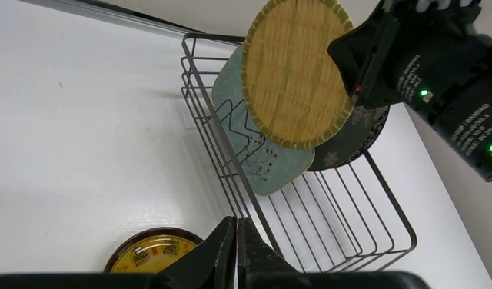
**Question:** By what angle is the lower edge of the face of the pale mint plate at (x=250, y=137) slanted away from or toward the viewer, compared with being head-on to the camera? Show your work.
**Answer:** Normal (right, down, forward): x=-0.70, y=0.00, z=-0.71
Result: 1 degree toward

